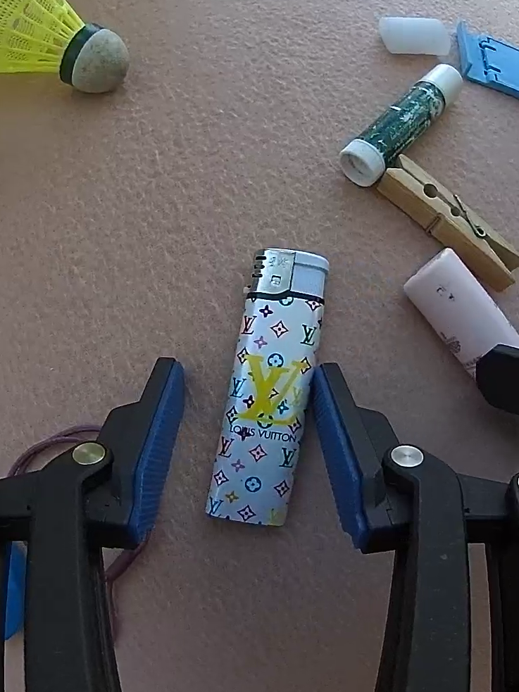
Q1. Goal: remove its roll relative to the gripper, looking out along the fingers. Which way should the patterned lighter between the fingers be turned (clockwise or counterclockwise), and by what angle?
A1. turn it counterclockwise by 12 degrees

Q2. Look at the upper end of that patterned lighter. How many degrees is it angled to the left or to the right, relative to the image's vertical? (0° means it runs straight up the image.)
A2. to the right by 10 degrees

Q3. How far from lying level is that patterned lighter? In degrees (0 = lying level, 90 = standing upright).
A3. 3 degrees

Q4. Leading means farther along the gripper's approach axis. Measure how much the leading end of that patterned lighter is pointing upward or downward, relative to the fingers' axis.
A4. upward by 58 degrees

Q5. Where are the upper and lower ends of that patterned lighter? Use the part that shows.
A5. [294, 249] and [245, 524]

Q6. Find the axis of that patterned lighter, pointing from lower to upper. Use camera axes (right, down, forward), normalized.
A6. [0.17, -0.98, 0.10]

